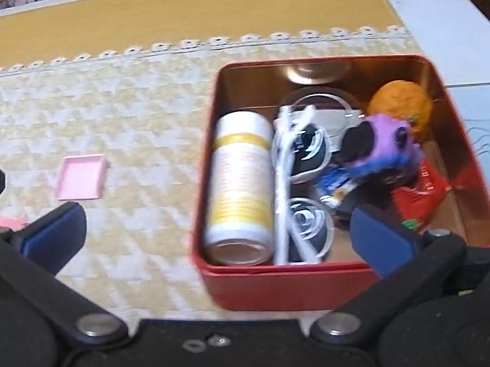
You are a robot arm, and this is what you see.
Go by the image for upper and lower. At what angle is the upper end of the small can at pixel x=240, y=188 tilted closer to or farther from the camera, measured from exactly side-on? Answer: farther from the camera by 36 degrees
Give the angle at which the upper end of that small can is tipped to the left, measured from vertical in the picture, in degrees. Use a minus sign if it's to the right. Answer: -4
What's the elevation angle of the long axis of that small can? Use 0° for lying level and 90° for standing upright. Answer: 1 degree
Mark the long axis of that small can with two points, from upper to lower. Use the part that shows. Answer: x=244, y=111 and x=235, y=265
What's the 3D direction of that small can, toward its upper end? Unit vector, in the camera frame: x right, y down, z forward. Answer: x=0.04, y=-0.82, z=0.57
